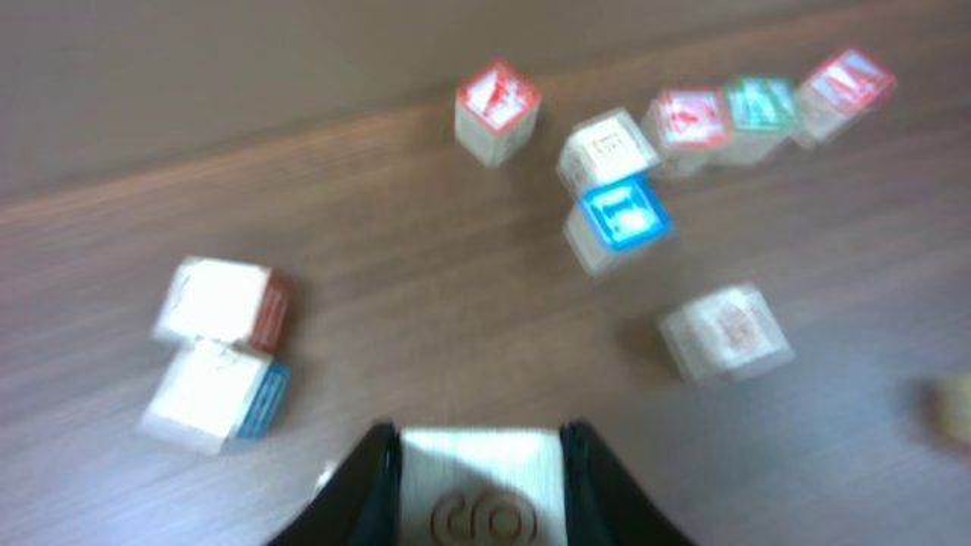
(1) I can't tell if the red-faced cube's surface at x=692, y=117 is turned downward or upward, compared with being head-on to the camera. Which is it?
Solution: Upward.
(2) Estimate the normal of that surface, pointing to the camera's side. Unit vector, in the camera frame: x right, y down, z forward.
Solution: (0.06, -0.33, -0.94)
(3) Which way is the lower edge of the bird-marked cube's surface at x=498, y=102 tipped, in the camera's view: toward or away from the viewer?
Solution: Toward the viewer.
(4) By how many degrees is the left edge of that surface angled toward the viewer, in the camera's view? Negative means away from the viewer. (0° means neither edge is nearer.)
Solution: 2
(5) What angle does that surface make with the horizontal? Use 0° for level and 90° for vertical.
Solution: 6 deg.
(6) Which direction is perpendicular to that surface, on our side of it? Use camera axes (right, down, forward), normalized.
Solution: (0.01, -0.27, -0.96)
